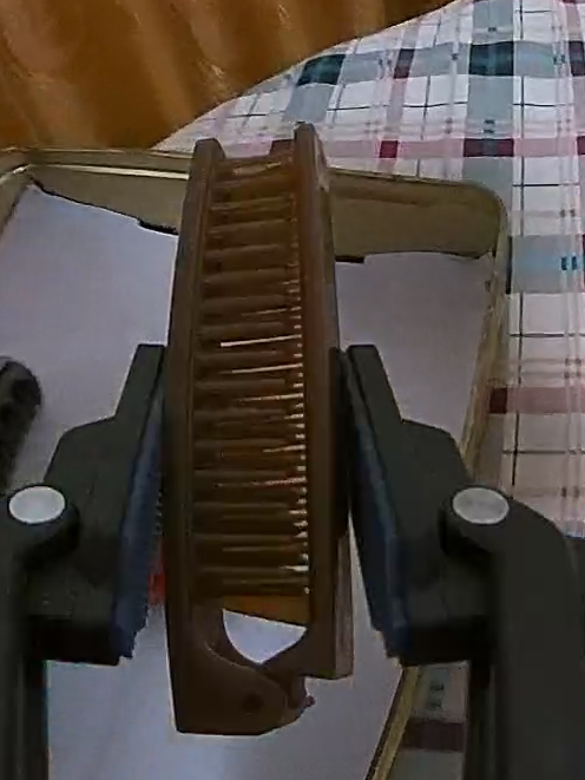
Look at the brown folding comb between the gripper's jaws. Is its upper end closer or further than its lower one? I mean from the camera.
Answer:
further
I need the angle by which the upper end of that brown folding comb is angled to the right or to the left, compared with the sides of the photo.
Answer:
1° right
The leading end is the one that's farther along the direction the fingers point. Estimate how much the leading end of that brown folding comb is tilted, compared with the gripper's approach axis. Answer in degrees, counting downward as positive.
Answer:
-41
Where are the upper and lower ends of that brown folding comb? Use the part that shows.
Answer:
(258, 123) and (247, 734)
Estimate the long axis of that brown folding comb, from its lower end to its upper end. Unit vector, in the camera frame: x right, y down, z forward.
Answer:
x=-0.01, y=-0.95, z=0.30
